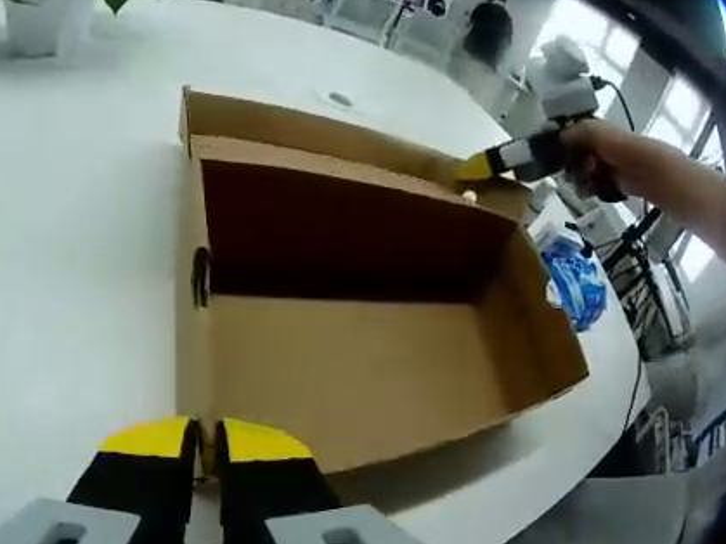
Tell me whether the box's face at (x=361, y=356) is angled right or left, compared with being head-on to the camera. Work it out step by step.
Normal (right, down, forward): (0.49, -0.58, -0.65)
Result: Right.

